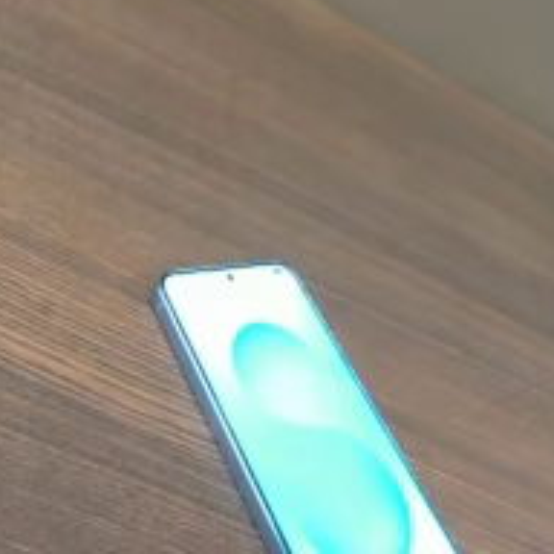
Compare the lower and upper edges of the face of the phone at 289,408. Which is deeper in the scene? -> the upper edge
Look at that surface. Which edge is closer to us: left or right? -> the left edge
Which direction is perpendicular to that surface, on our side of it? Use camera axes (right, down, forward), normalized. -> (0.51, -0.59, -0.63)
